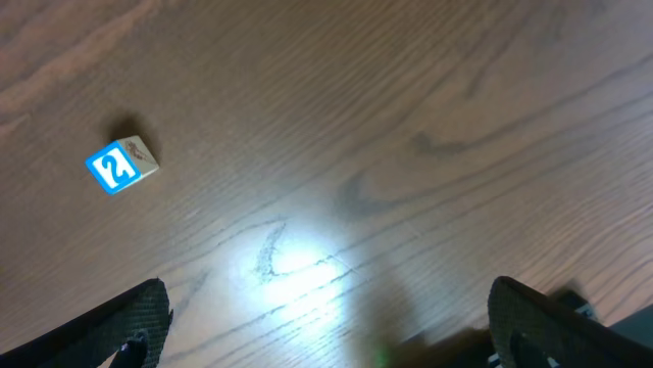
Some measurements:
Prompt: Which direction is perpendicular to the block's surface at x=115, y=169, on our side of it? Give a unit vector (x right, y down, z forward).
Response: x=0.08, y=0.28, z=-0.96

